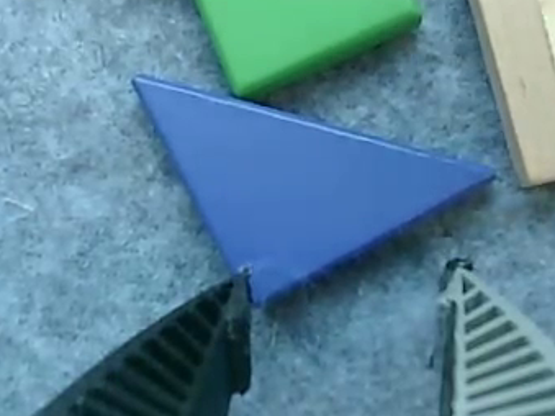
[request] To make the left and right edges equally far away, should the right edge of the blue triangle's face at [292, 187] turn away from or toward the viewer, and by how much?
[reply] turn it 5° away from the viewer
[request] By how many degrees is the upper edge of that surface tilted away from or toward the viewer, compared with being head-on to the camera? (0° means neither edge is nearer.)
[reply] 4° away
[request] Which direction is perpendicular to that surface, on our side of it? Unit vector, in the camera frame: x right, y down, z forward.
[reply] x=-0.11, y=-0.05, z=-0.99
